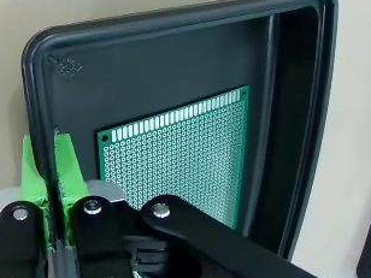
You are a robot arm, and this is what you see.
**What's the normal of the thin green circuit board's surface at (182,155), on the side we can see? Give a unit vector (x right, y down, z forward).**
[0.55, 0.40, -0.73]

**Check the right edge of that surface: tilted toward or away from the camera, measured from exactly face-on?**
Away.

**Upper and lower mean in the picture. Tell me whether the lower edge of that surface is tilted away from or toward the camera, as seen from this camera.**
Away.

